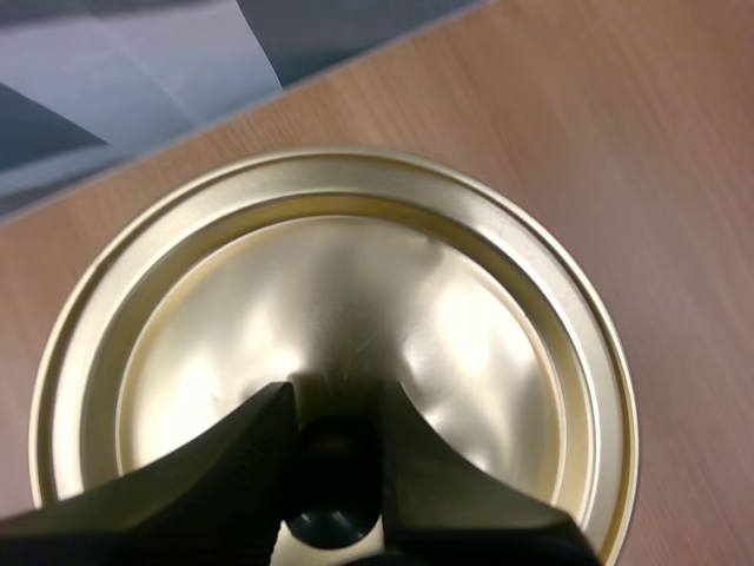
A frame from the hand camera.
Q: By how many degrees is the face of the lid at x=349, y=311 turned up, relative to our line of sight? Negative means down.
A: 0
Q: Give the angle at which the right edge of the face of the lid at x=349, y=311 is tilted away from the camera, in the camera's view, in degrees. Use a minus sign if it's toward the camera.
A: -4
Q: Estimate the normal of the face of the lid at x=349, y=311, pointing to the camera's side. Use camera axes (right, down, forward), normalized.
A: x=-0.01, y=-0.06, z=-1.00
